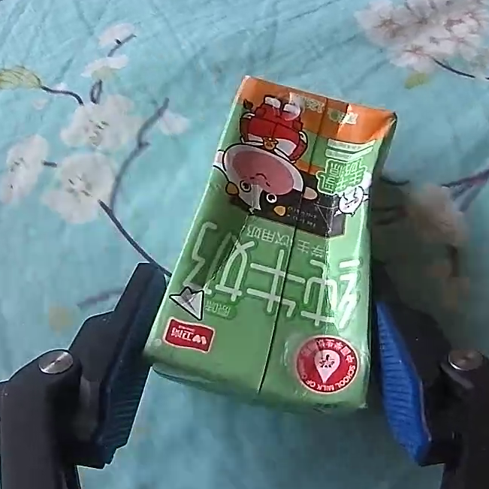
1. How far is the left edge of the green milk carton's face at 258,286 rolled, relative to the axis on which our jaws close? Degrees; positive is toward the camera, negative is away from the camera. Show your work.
Normal (right, down, forward): (0.13, -0.38, -0.92)
Line between the fingertips: (1.00, 0.01, -0.02)
Result: 8
